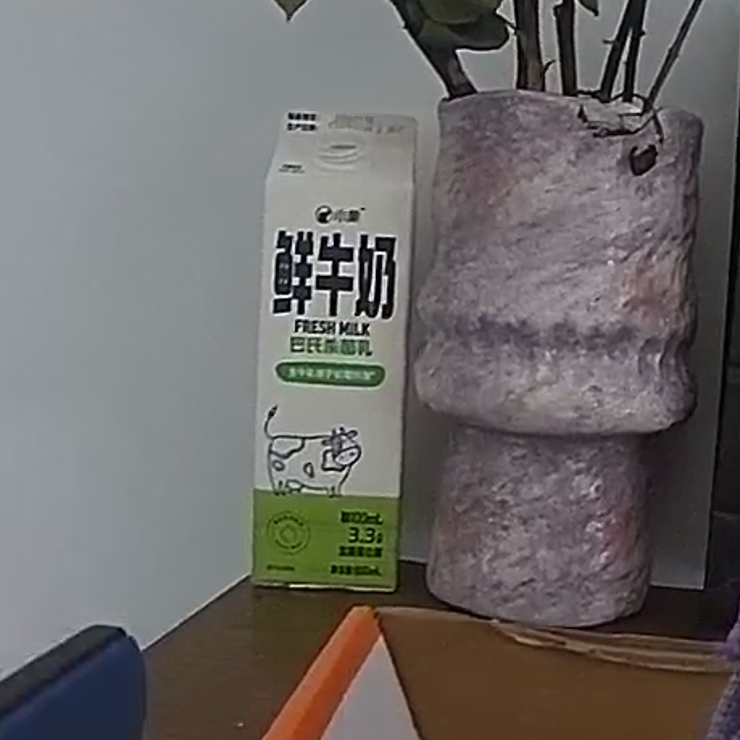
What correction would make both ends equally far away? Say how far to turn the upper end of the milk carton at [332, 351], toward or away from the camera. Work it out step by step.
Ends: upper [346, 113]; lower [323, 588]
Axis, lower to upper (right, down, forward): (0.05, -0.99, -0.10)
Result: Turn it 5° away from the camera
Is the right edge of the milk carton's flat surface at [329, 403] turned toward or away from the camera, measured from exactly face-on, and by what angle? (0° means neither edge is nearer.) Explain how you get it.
Normal (right, down, forward): (-0.05, 0.10, -0.99)
Result: 5° toward the camera
